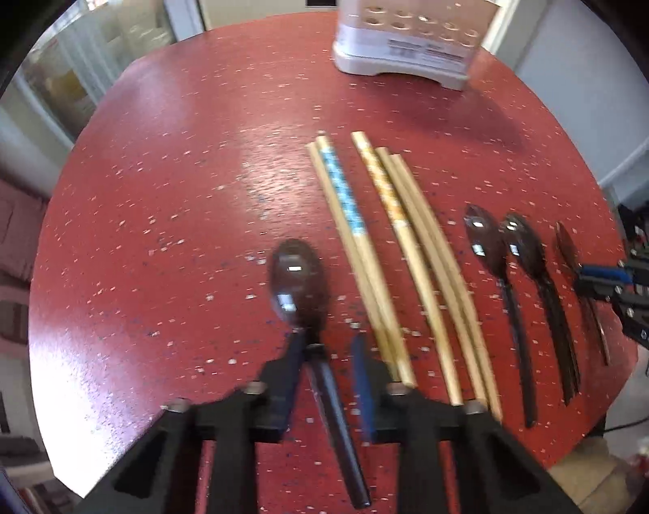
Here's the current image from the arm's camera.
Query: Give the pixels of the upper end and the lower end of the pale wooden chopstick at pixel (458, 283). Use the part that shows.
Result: (392, 154) and (498, 420)
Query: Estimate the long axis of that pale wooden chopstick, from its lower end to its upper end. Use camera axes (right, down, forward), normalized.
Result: x=-0.32, y=-0.89, z=0.31
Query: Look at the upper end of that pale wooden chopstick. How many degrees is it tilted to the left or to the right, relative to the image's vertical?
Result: Left by 22 deg.
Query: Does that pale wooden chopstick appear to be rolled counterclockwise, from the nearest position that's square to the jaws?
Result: Yes.
